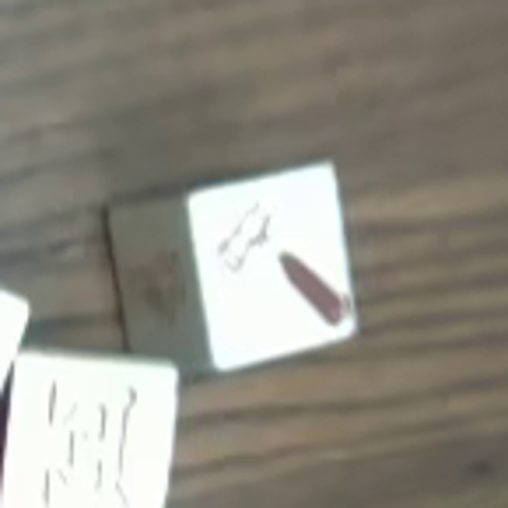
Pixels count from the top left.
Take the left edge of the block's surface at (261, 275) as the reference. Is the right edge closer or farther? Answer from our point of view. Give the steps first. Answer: Normal (right, down, forward): [0.58, -0.04, -0.82]
Result: Farther.
